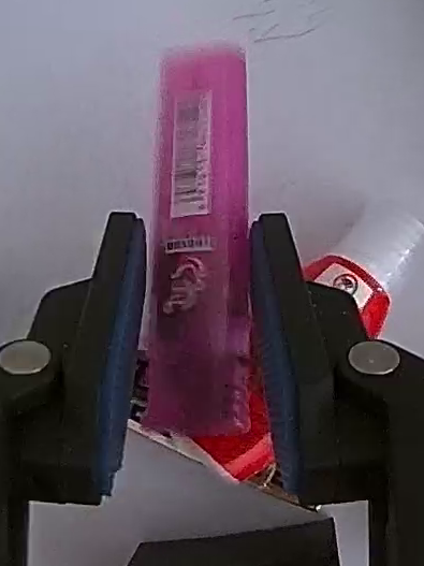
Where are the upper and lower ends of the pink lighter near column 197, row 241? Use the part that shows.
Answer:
column 201, row 45 and column 193, row 434
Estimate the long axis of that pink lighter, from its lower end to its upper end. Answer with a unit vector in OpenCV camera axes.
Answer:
(0.01, -1.00, 0.02)
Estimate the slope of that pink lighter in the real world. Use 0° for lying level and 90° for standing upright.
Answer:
3°
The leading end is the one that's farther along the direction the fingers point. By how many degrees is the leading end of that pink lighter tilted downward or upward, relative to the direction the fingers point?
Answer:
55° upward
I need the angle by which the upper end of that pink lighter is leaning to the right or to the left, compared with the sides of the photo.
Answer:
1° to the right
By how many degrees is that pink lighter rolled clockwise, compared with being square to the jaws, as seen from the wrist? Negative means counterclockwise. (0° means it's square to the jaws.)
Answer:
1
